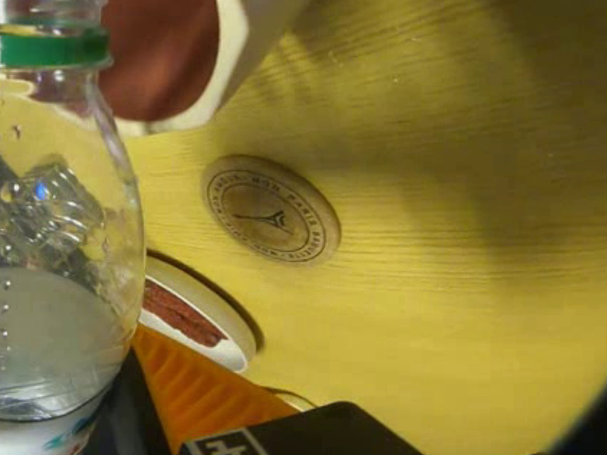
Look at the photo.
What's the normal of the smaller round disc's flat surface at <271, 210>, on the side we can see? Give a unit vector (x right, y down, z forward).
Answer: (-0.46, 0.69, -0.56)
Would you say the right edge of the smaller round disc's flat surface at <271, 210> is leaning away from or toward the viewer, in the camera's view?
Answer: toward
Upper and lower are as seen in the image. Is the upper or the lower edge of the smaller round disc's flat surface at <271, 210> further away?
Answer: lower
